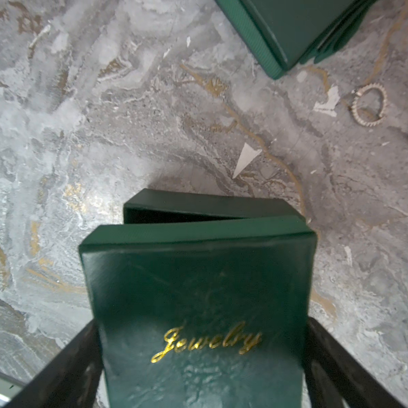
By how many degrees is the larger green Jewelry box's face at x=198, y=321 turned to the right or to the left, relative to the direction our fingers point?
to the right by 4°
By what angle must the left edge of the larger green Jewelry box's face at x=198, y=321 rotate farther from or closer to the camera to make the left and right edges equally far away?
turn it farther from the camera by 3°
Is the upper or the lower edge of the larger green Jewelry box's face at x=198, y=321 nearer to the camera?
the upper edge
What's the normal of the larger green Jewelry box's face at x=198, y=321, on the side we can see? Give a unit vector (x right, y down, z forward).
x=0.05, y=0.25, z=-0.97
